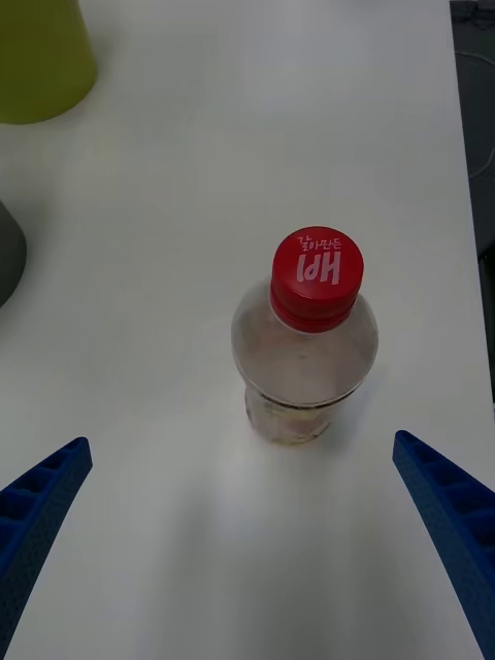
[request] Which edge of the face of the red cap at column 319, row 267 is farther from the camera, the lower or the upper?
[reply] The upper edge
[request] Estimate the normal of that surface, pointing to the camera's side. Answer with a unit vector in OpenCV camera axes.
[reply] [-0.12, -0.34, -0.93]
